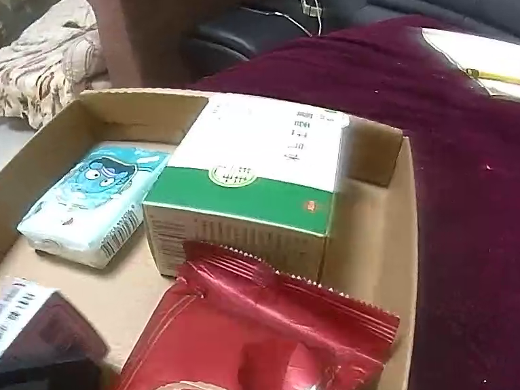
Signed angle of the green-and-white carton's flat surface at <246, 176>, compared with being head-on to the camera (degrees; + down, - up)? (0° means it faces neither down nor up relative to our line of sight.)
-53
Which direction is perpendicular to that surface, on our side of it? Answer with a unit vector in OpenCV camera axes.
[0.02, -0.77, -0.64]
